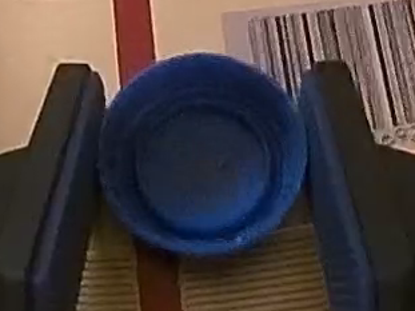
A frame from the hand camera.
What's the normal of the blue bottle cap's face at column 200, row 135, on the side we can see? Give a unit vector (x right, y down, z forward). (0.13, 0.10, -0.99)
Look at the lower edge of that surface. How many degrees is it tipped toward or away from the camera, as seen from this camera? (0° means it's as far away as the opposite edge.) 4 degrees away
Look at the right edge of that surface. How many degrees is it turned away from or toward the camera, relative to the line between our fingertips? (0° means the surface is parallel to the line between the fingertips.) 7 degrees away
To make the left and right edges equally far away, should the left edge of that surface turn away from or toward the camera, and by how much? turn it 7 degrees away from the camera
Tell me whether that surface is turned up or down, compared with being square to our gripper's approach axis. up
